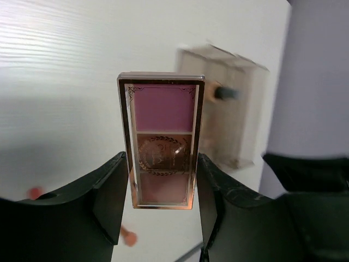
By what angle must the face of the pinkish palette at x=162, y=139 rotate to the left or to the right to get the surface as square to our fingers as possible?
turn it left by 1 degree
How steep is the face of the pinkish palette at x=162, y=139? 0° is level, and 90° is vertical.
45 degrees
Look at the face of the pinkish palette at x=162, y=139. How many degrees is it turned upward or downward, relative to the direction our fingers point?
up by 21 degrees
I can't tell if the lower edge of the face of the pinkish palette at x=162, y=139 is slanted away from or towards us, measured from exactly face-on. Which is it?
away
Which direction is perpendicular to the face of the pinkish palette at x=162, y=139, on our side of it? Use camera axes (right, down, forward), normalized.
[0.03, 0.49, -0.87]
